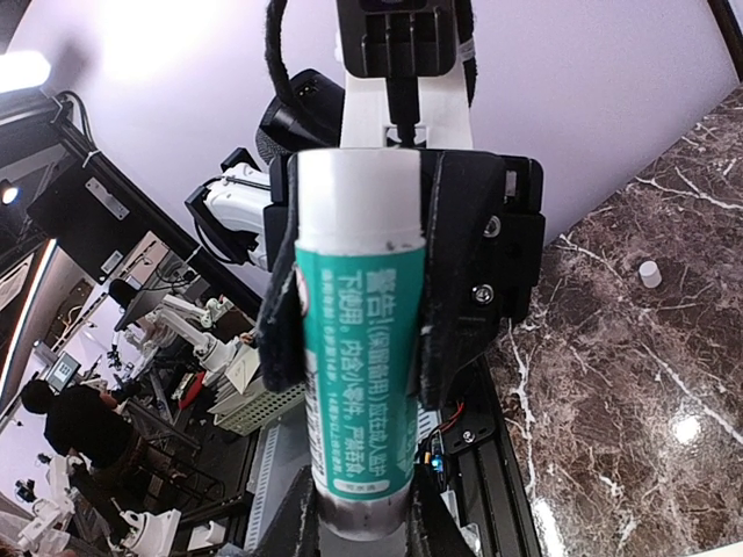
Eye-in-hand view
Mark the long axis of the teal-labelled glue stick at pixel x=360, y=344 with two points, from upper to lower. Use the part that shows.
x=360, y=149 and x=360, y=540
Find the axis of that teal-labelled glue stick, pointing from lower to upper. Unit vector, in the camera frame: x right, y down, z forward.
[0.01, -0.97, -0.23]
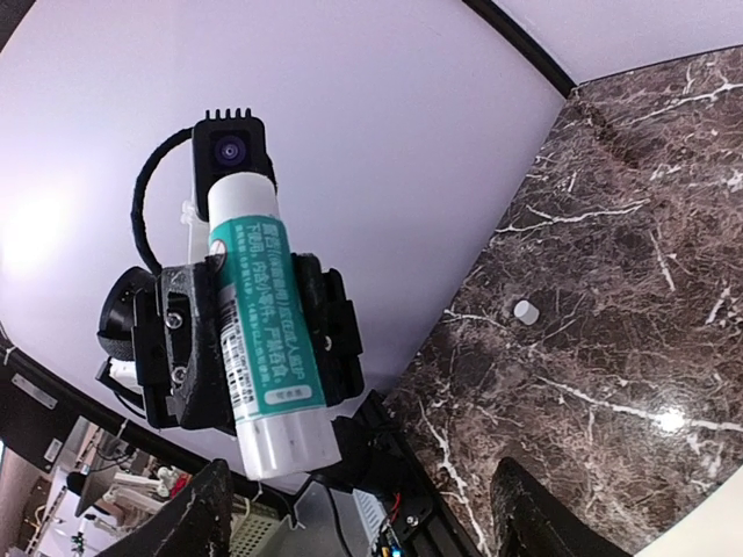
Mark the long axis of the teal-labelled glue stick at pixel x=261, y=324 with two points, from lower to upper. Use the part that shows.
x=293, y=474 and x=239, y=172
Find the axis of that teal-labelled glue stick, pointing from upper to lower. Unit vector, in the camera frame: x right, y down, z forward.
[0.25, 0.91, -0.33]
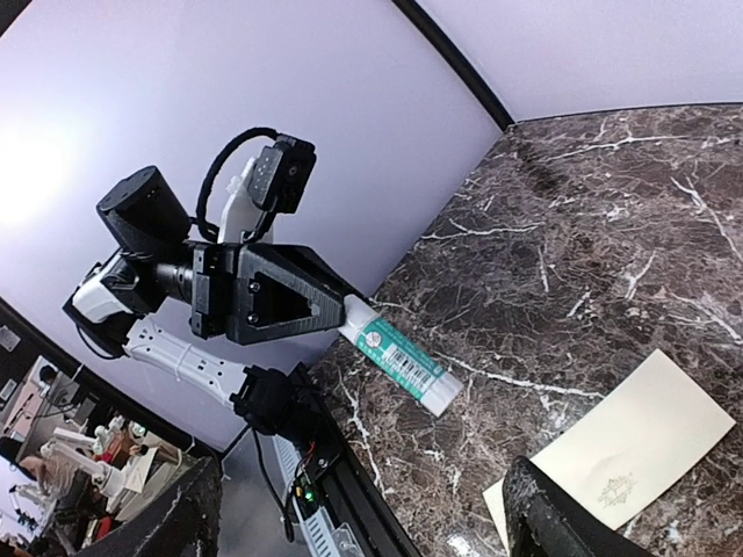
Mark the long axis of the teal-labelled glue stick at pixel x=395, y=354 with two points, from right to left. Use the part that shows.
x=451, y=402 and x=338, y=306
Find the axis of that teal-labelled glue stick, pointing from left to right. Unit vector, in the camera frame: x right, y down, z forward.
[0.75, 0.60, -0.28]
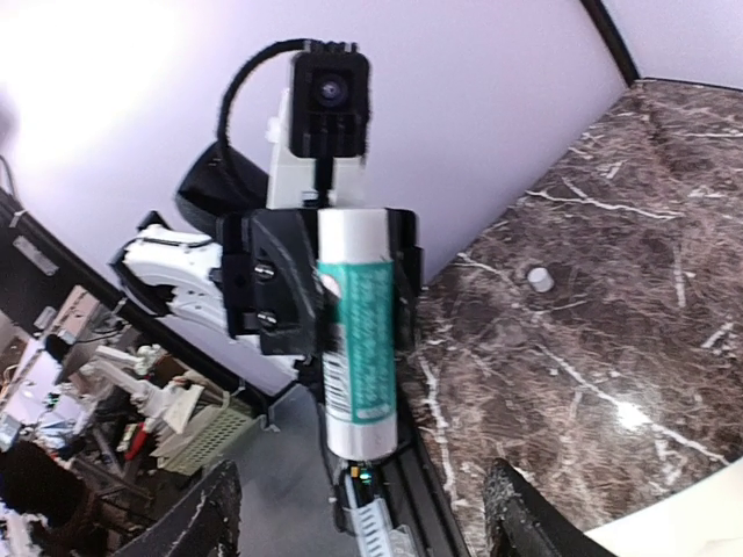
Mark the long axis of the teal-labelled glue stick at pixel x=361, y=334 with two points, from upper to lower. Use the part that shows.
x=359, y=207 and x=363, y=460
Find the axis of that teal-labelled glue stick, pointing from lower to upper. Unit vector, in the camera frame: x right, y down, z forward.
[-0.01, -0.99, -0.11]
